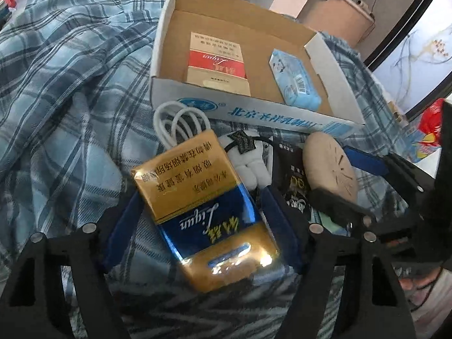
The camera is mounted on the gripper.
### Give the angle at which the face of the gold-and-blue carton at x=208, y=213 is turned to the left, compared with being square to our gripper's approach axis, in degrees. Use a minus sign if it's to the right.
-1

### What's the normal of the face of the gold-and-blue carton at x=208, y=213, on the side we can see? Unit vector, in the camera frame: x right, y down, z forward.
x=0.14, y=-0.08, z=-0.99

